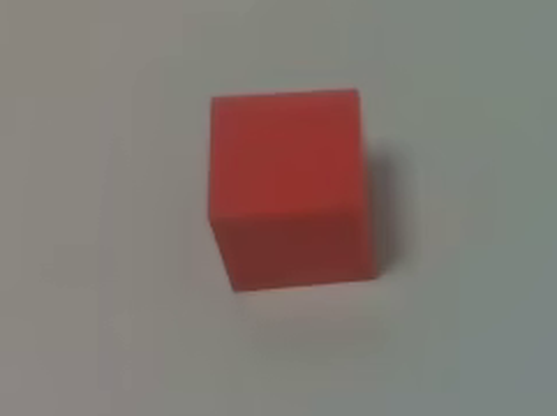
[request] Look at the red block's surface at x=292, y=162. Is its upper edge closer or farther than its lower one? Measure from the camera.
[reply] farther
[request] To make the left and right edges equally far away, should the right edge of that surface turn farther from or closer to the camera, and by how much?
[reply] turn it farther from the camera by 7°
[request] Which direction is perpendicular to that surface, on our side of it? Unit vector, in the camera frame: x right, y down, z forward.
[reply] [-0.11, -0.55, -0.83]
